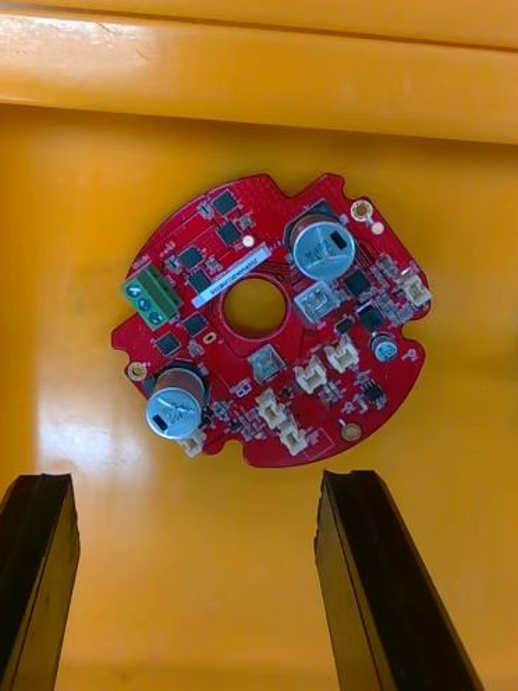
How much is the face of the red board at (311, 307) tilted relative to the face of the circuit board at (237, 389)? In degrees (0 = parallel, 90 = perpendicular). 1°
